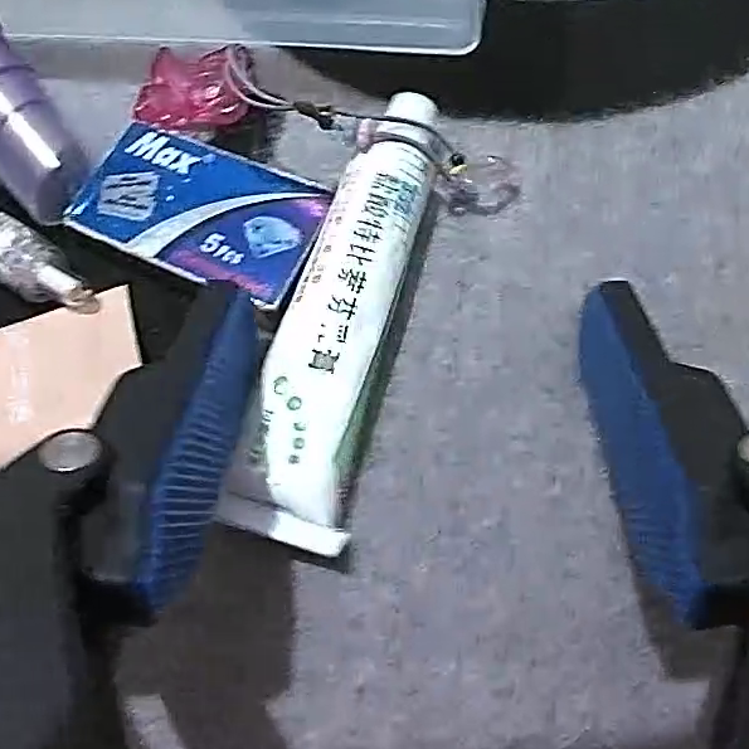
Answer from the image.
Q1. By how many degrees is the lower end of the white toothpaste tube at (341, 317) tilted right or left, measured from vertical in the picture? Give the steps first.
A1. Ends: lower (271, 540); upper (412, 92)
Result: left by 17 degrees

